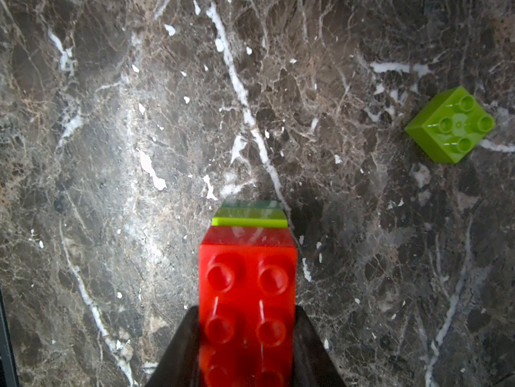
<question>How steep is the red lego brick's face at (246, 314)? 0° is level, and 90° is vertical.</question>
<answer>8 degrees</answer>
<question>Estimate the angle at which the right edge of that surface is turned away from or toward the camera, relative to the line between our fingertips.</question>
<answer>1 degree toward</answer>
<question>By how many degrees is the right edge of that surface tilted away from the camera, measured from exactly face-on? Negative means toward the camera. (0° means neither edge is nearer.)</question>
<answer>0</answer>
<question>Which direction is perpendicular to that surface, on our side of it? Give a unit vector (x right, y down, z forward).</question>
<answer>x=0.04, y=0.03, z=-1.00</answer>
